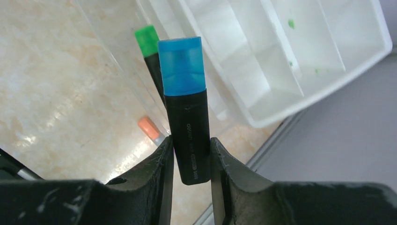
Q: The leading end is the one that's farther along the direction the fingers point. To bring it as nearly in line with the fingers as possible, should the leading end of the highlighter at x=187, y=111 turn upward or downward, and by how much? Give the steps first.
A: Ends: upper x=179, y=38; lower x=195, y=184
Axis, lower to upper (right, down, forward): (-0.08, -0.93, -0.36)
Fingers: (0.00, -0.76, 0.65)
Result: turn it downward by 62 deg
